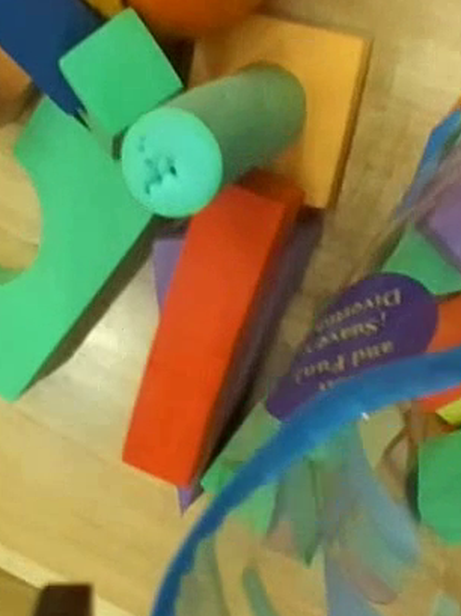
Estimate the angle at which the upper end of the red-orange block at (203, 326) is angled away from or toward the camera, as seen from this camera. 24 degrees toward.
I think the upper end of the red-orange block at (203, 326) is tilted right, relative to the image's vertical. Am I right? Yes.
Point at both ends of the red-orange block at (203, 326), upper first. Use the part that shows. (254, 168) and (154, 477)
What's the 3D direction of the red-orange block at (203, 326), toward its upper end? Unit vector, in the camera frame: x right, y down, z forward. [0.30, -0.88, -0.37]
